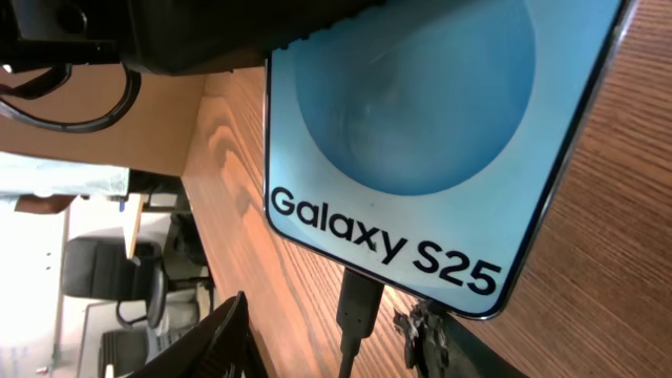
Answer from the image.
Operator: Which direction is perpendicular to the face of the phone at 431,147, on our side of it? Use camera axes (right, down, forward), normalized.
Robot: (-0.49, 0.27, -0.83)
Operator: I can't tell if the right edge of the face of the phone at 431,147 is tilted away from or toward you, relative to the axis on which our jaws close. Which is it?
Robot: toward me
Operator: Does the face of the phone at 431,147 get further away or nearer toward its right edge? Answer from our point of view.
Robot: nearer
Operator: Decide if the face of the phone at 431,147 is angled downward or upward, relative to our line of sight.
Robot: downward
